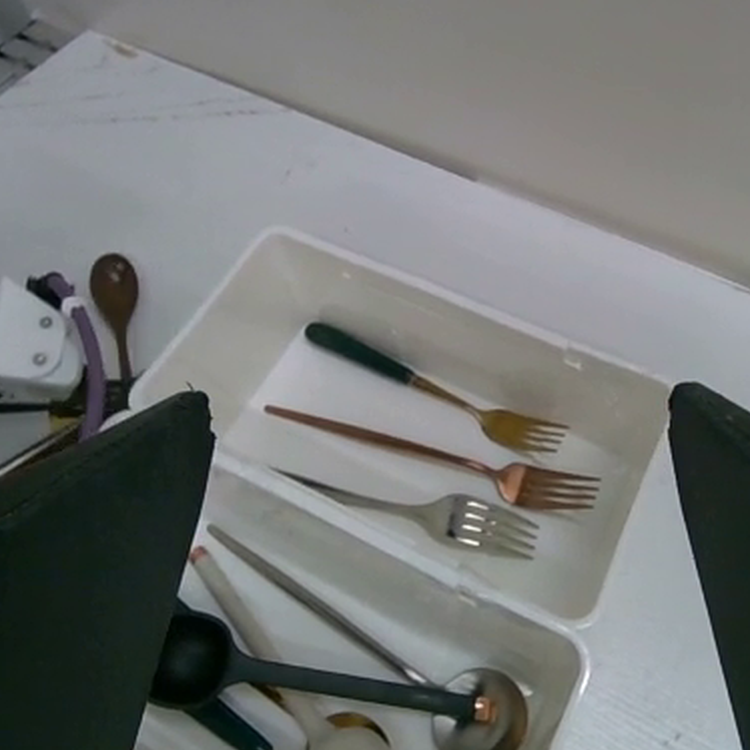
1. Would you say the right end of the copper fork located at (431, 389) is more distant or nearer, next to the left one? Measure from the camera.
nearer
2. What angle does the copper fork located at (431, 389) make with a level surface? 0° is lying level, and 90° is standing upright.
3 degrees
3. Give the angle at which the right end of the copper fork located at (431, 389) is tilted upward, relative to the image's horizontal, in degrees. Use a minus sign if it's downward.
-27
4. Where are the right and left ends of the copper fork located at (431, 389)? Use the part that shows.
(556, 451) and (307, 326)
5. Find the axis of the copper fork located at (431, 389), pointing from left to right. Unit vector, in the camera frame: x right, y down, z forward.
[0.85, 0.43, -0.31]
